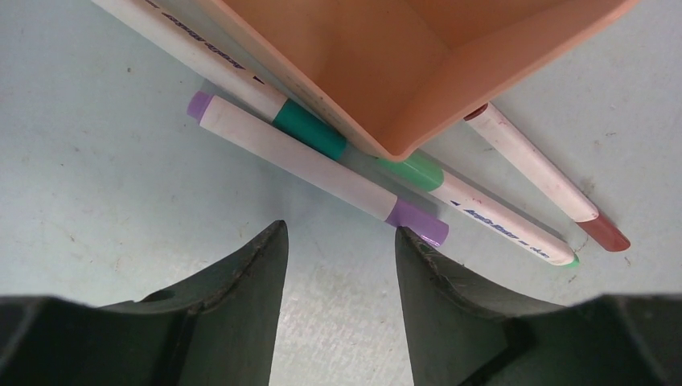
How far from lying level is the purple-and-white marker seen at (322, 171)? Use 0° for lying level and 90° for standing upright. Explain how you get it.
Ends: left (190, 101); right (446, 237)
Axis, right to left (right, down, forward): (-0.85, -0.45, -0.27)
Up: (0.19, 0.18, -0.97)
Result: 1°
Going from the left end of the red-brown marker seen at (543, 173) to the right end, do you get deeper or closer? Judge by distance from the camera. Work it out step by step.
Ends: right (624, 250); left (474, 108)
Axis, left to right (right, down, forward): (0.78, 0.57, 0.26)
Result: Deeper
